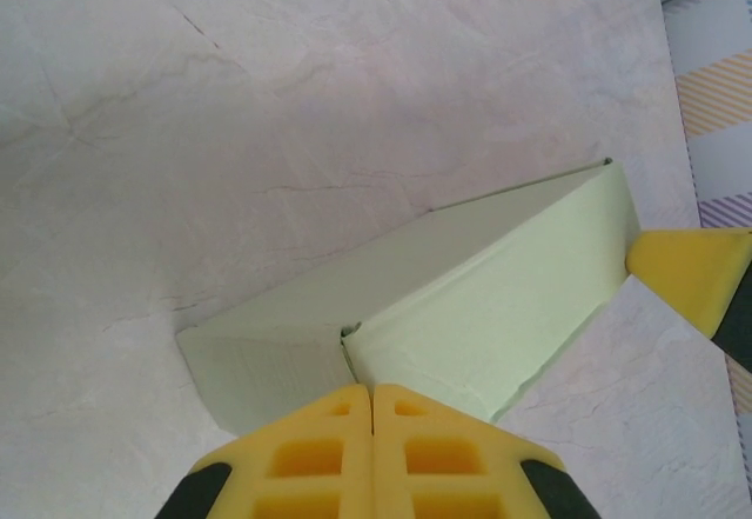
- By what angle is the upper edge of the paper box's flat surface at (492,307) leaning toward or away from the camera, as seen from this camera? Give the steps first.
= Normal (right, down, forward): [0.60, -0.10, -0.79]
Result: 3° away
